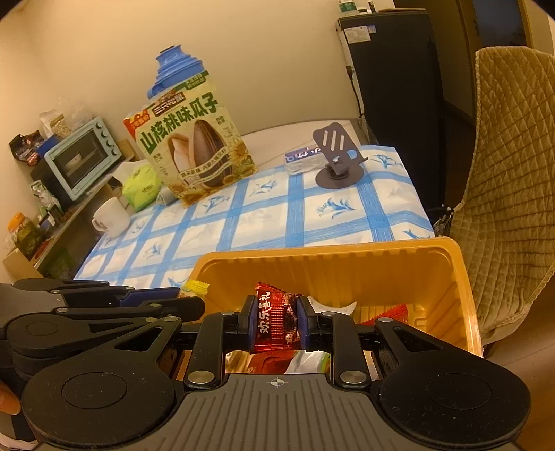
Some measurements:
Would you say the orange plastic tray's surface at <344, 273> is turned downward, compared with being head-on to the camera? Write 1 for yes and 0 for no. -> 1
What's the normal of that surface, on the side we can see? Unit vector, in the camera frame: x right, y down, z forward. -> x=-0.31, y=0.45, z=-0.84
